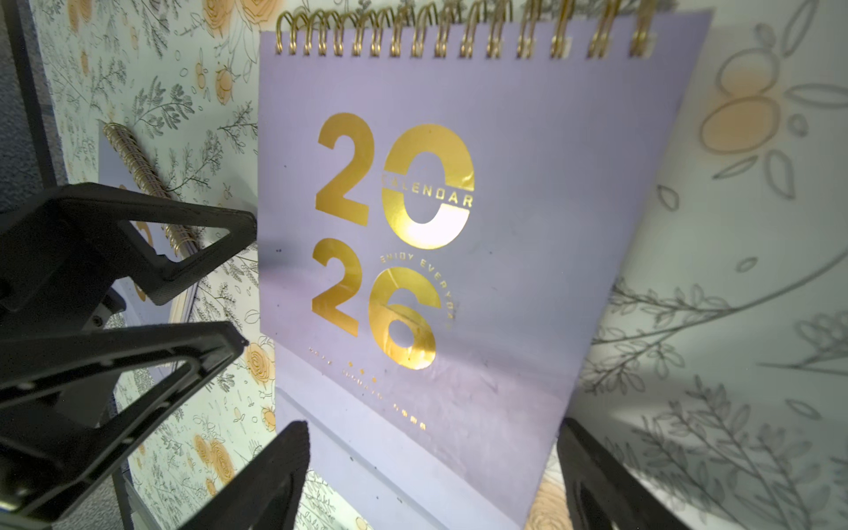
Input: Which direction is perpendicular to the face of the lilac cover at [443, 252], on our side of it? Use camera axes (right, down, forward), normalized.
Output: x=-0.55, y=0.19, z=-0.81
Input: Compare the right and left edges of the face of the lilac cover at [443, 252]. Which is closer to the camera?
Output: Right.
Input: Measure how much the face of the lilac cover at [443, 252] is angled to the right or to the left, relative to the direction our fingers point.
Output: Left by 33 deg.
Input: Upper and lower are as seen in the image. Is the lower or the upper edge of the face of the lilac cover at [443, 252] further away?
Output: Lower.
